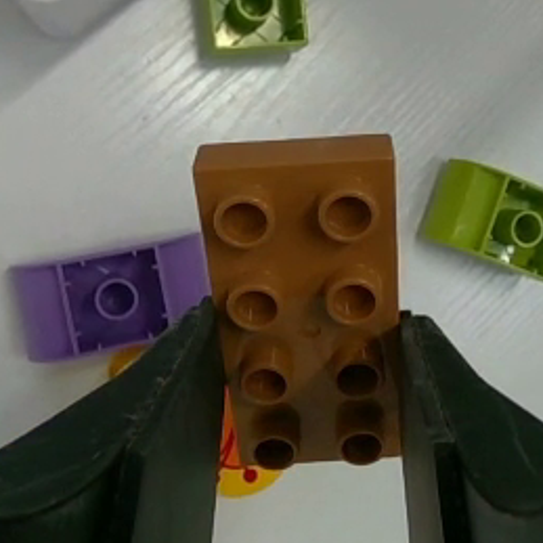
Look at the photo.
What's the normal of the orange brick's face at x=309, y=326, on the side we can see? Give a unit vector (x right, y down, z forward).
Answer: (-0.09, 0.44, -0.89)
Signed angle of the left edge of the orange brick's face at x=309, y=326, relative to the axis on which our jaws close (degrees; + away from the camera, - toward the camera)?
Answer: 1
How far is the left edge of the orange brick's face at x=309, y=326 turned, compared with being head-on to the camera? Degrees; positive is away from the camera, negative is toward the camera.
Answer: 3
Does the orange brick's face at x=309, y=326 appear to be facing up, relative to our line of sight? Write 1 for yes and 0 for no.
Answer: 0
